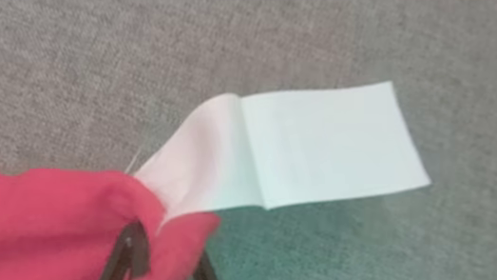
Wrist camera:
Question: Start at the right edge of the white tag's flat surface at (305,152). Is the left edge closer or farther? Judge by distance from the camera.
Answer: closer

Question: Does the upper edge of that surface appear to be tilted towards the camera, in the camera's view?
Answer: no

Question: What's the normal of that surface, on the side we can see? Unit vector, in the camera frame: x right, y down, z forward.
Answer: (0.33, -0.27, -0.90)

